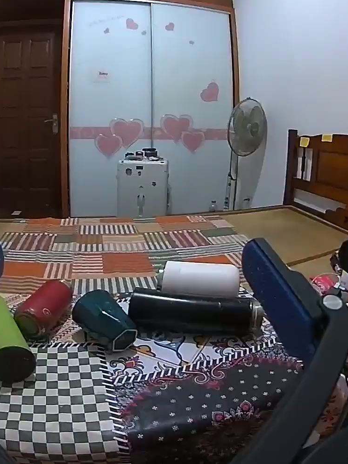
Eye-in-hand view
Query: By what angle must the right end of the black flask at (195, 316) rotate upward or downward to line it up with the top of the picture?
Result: Turn it upward by 4 degrees.
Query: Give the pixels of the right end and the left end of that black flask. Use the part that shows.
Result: (262, 318) and (127, 308)
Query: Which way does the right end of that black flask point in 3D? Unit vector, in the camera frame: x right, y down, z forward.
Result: x=0.99, y=0.06, z=-0.13
